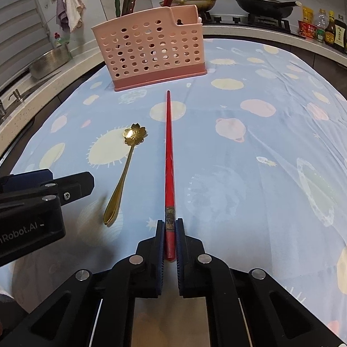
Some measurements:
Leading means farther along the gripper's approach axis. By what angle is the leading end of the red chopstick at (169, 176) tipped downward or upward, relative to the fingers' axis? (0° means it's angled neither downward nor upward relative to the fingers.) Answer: 39 deg up
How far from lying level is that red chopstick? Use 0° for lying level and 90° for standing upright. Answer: 2 deg
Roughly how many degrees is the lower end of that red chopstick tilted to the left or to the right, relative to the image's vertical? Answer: 1 deg right
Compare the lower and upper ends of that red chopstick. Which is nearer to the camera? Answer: lower
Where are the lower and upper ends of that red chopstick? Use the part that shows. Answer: (170, 262) and (168, 90)
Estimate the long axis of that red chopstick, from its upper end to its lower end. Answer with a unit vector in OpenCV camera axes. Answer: [0.02, 0.78, -0.63]
